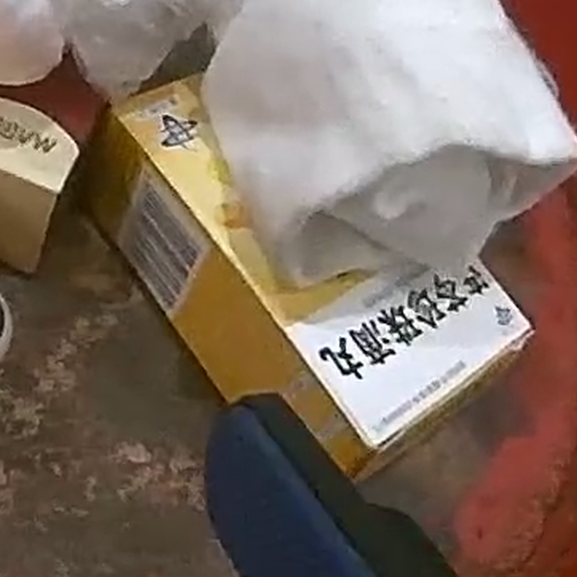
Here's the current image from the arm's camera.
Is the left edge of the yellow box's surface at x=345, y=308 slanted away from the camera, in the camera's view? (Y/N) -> N
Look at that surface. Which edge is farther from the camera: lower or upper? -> Upper.
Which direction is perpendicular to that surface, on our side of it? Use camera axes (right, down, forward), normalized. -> x=0.36, y=-0.55, z=-0.75
